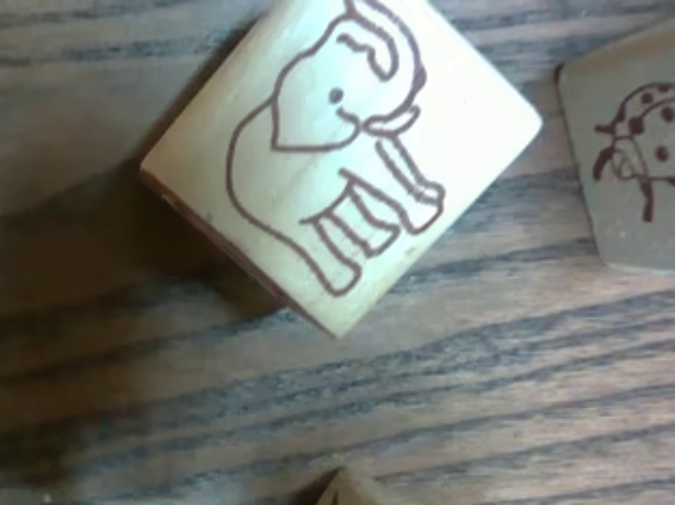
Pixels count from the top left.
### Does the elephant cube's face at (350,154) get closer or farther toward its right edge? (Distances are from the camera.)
farther

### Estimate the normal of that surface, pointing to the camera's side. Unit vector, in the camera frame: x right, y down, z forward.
x=0.25, y=0.07, z=-0.96

